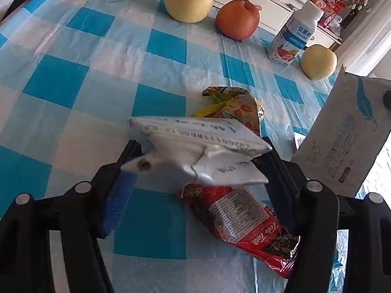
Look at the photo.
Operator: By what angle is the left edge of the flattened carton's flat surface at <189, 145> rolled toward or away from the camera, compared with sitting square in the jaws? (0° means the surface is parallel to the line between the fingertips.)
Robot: 1 degree away
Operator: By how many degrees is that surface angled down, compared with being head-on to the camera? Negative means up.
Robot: -37
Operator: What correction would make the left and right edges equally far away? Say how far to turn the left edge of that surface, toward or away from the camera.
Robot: turn it 2 degrees toward the camera
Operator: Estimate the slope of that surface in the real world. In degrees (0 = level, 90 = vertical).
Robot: 26 degrees
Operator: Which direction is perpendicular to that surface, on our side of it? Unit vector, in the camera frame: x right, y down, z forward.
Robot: x=-0.01, y=-0.59, z=-0.81
